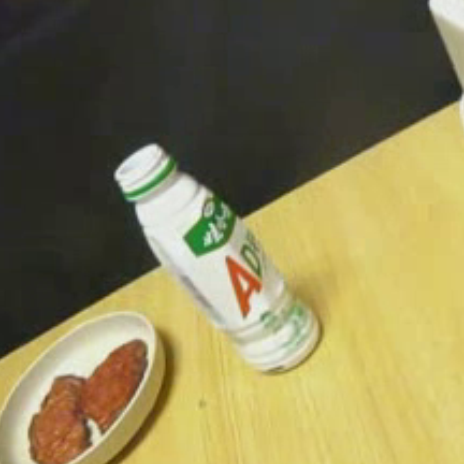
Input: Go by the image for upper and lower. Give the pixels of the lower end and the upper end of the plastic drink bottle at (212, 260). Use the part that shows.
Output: (298, 363) and (131, 154)
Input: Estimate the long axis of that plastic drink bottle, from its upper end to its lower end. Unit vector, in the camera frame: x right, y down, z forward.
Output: x=0.54, y=0.78, z=0.31
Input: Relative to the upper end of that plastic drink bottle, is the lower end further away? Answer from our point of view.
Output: Yes
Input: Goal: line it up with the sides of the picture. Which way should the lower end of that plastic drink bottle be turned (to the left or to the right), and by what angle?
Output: Turn it 39° left
